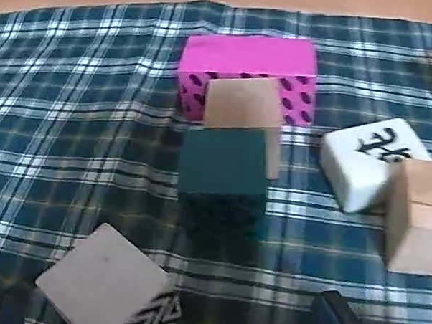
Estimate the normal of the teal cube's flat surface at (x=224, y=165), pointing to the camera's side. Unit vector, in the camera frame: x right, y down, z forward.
x=-0.04, y=-0.65, z=-0.76
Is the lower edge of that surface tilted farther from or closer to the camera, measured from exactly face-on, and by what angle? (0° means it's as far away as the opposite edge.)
40° closer to the camera.
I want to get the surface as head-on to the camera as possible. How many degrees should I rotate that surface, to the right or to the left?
Turn it 2° to the right.
